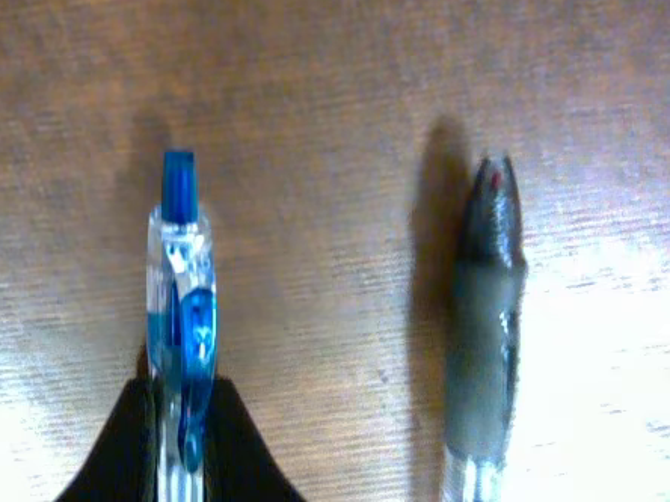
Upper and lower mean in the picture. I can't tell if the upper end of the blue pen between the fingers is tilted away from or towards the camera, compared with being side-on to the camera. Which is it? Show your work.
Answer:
Ends: upper (179, 151); lower (184, 501)
Axis, lower to upper (right, down, forward): x=0.01, y=-0.99, z=-0.10
Result: towards
